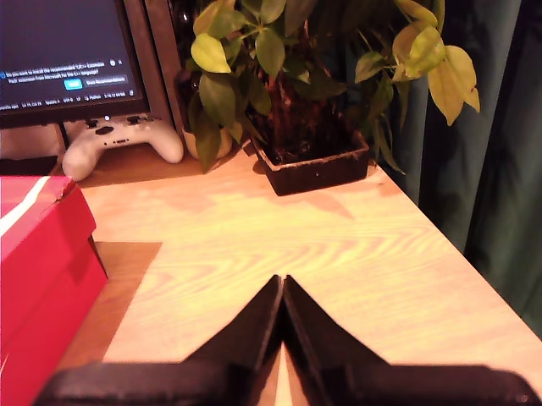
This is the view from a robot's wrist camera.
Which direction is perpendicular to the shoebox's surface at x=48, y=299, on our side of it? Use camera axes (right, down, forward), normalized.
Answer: (0.99, 0.08, -0.09)
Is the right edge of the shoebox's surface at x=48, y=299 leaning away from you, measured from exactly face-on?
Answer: Yes.
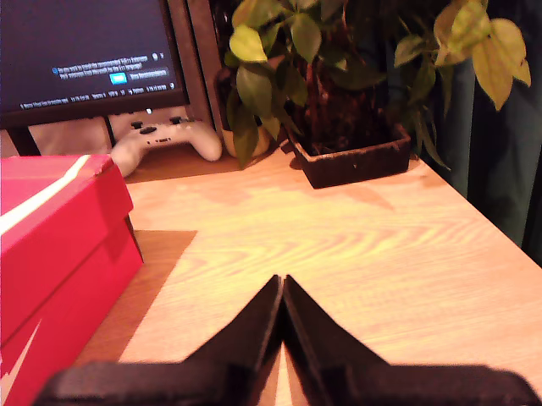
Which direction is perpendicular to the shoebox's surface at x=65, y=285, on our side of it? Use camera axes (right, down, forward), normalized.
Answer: (0.98, 0.08, -0.20)
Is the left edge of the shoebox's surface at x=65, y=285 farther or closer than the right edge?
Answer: Closer.
